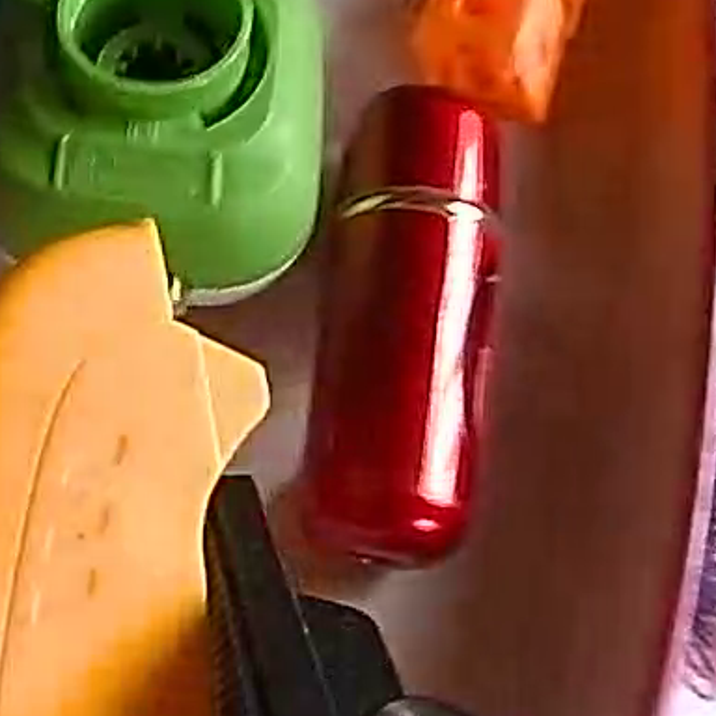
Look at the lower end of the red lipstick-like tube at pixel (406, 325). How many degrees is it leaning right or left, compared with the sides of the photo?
left by 5 degrees
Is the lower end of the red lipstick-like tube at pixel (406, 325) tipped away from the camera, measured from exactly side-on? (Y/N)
N
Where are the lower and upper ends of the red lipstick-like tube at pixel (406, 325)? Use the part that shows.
(380, 562) and (420, 87)
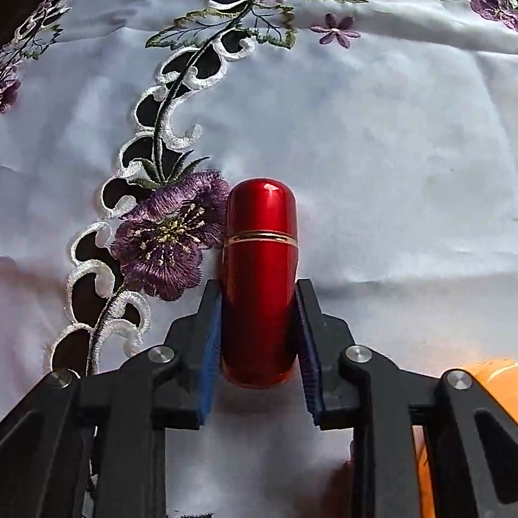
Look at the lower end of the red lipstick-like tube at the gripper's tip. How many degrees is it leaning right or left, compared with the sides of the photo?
left by 1 degree
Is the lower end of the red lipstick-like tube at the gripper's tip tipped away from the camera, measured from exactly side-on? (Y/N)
N
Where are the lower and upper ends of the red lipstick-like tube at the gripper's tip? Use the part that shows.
(256, 388) and (259, 178)
